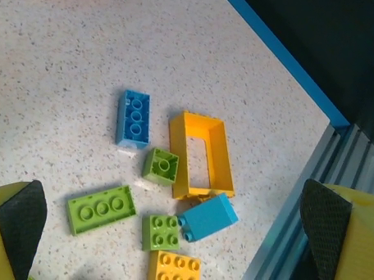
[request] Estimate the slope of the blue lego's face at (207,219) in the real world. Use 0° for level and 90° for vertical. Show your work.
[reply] Normal (right, down, forward): [-0.24, -0.02, -0.97]
Up: [0.52, -0.35, -0.78]
Result: 50 degrees.
